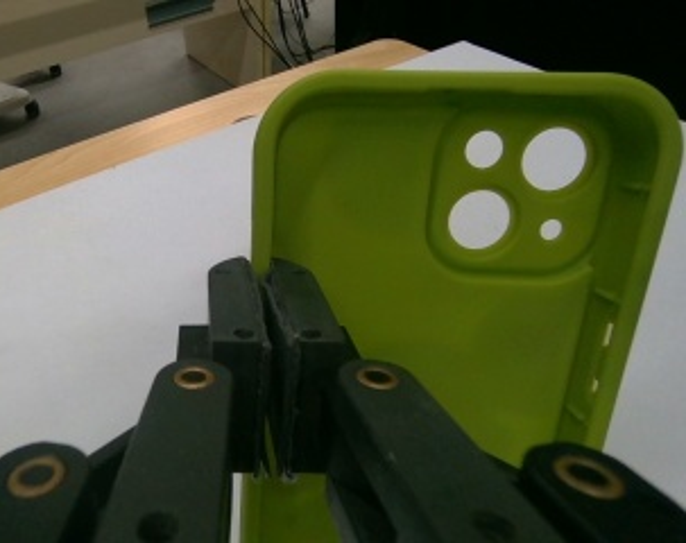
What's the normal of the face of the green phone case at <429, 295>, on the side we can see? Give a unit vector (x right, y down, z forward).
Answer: x=0.18, y=0.28, z=-0.94
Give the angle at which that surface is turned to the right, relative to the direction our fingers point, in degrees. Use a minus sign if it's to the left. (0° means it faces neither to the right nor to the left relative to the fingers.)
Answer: -4
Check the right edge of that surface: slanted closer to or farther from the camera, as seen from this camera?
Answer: Farther from the camera.
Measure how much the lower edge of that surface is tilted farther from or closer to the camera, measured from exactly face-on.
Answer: 20° farther from the camera.
